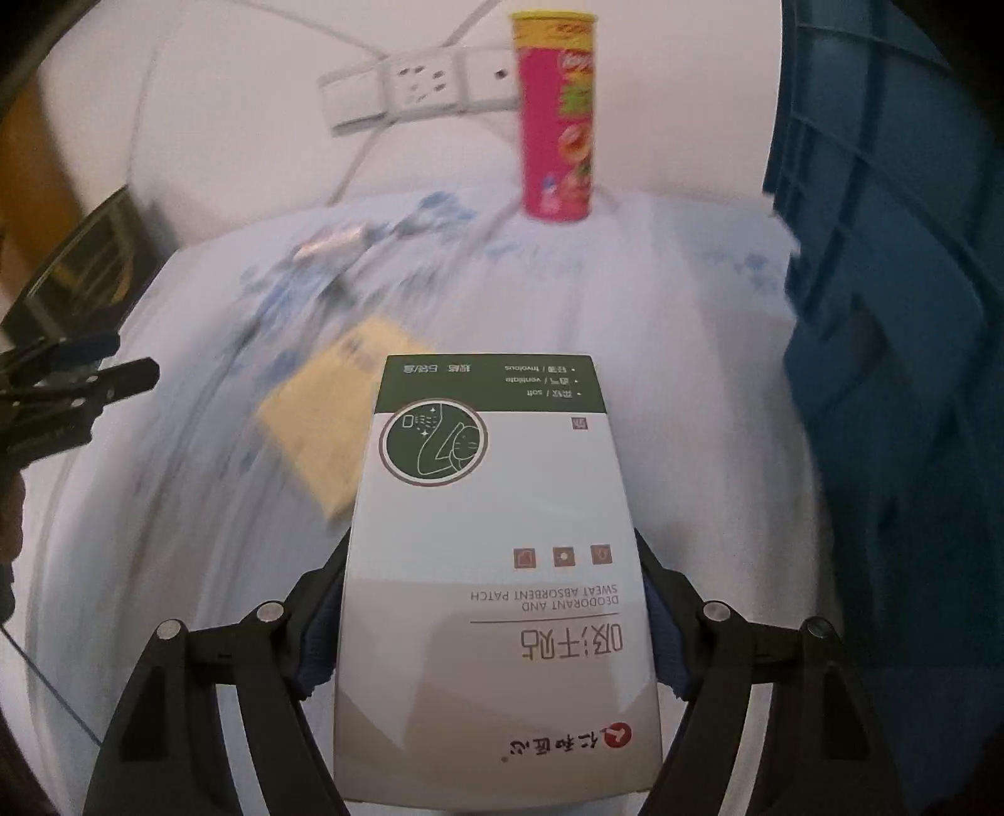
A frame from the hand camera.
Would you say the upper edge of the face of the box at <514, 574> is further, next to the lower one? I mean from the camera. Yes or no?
Yes
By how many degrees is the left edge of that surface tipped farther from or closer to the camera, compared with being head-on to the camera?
Closer to the camera by 3°
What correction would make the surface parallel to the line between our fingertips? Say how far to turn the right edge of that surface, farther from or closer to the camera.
0°
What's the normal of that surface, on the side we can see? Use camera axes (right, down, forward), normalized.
(0.01, -0.67, -0.75)
